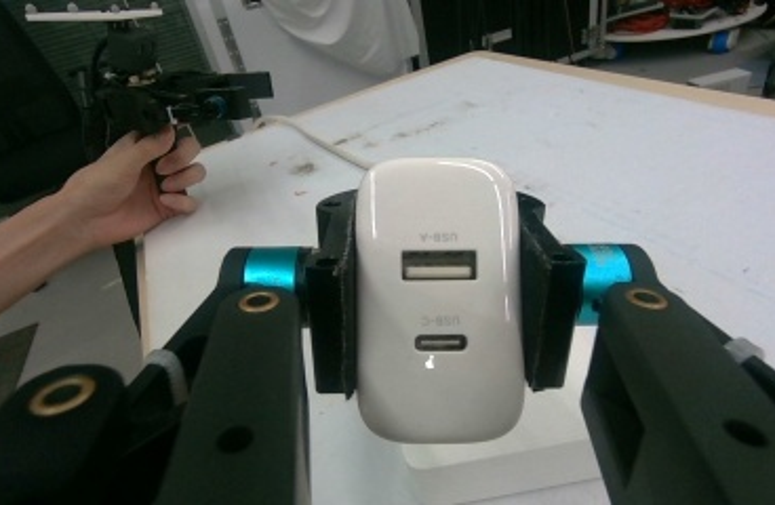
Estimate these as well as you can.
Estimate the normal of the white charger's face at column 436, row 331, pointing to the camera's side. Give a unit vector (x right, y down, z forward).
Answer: (-0.07, -0.01, -1.00)
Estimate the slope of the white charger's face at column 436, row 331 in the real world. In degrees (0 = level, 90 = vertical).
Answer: 53°
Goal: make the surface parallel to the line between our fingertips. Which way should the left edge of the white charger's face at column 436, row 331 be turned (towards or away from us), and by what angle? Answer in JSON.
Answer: {"turn": "towards", "degrees": 4}
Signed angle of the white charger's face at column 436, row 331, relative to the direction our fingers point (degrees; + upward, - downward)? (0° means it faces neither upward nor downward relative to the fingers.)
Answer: 19
